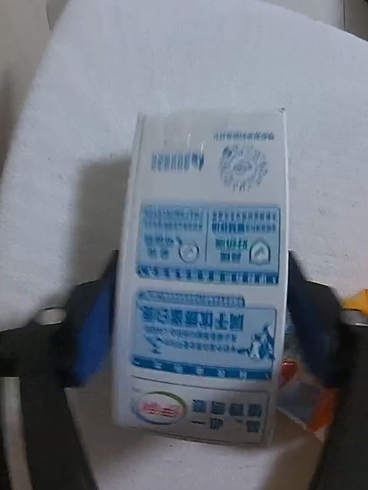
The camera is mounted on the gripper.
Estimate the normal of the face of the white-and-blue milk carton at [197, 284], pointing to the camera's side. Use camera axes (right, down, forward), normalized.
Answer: (-0.20, -0.10, -0.97)
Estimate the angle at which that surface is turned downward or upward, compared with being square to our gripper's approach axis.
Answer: Upward by 33°
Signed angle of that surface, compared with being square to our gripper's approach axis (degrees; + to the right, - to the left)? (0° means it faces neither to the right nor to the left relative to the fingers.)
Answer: -10
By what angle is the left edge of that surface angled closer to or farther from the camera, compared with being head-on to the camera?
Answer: Farther from the camera by 9°
